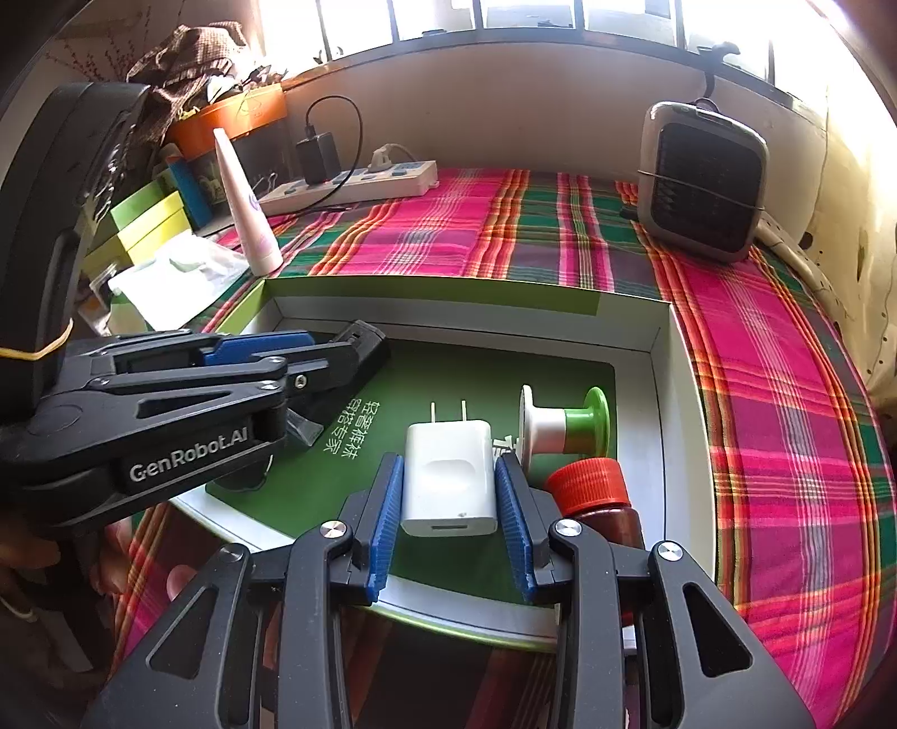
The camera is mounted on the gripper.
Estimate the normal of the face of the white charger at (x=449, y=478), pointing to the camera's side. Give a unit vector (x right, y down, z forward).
[-0.06, -0.68, -0.73]
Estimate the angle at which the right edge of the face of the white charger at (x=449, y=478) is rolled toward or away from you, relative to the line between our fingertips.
4° toward me.
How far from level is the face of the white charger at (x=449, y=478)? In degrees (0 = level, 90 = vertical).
2°.
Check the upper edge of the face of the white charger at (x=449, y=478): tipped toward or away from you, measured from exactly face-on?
Away from me.
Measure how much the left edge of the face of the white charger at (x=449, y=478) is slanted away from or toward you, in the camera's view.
4° away from me.
